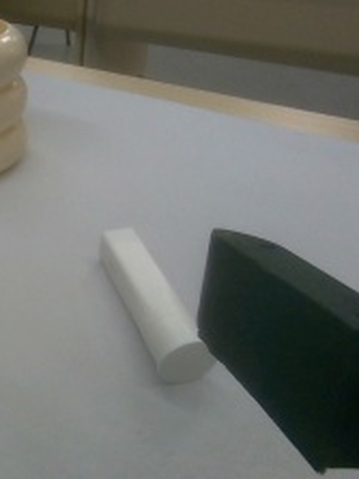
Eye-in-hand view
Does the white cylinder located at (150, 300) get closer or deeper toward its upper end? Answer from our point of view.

deeper

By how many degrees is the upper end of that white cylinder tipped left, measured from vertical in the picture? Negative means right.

31

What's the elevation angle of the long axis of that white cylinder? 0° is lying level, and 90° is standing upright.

4°

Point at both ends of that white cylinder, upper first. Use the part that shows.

(109, 230) and (195, 376)

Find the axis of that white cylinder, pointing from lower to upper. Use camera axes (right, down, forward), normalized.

[-0.42, -0.57, 0.71]

